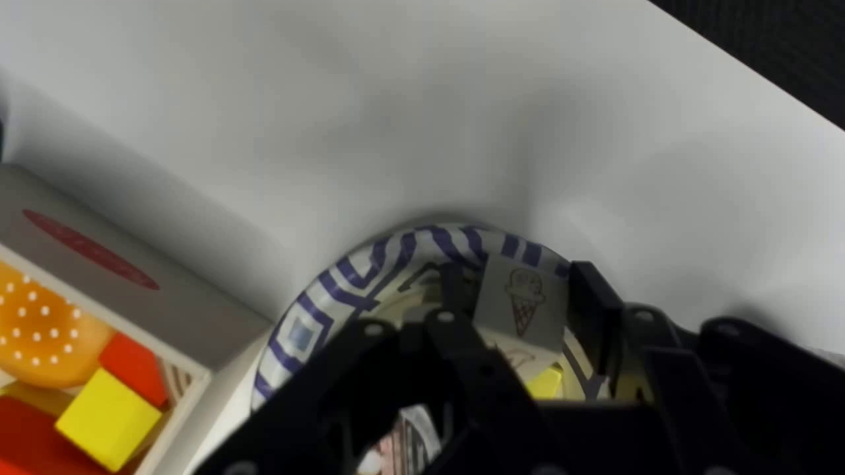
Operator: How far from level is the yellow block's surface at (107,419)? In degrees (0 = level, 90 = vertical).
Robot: 2°
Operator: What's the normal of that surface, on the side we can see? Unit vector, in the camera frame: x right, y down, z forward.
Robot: (-0.01, 0.06, -1.00)
